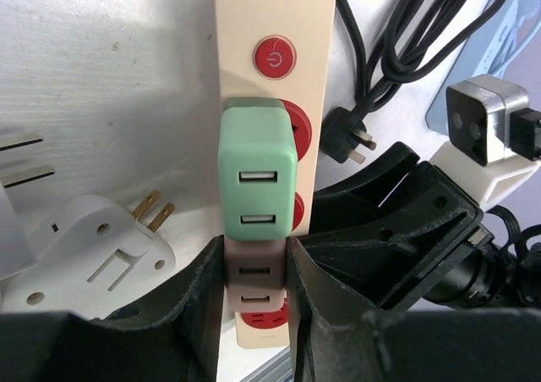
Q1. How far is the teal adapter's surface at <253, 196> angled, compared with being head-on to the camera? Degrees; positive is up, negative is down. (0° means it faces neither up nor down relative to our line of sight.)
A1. -36

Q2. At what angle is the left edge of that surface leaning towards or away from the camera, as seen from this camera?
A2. 2° towards

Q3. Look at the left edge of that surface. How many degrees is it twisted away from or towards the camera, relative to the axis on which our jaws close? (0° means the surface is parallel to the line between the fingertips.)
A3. 4° towards

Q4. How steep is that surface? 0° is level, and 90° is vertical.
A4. 39°

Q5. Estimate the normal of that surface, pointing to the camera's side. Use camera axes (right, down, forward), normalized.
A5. x=0.07, y=0.58, z=-0.81

